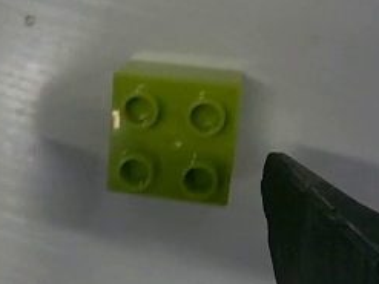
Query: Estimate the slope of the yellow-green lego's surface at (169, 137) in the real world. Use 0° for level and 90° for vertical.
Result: 3°
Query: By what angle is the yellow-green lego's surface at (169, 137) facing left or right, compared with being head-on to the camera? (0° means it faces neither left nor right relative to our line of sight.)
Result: 6° left
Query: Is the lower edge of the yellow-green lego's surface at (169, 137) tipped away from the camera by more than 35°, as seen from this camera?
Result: nope
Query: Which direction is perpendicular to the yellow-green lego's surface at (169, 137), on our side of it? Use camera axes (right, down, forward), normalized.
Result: x=-0.07, y=0.25, z=-0.97
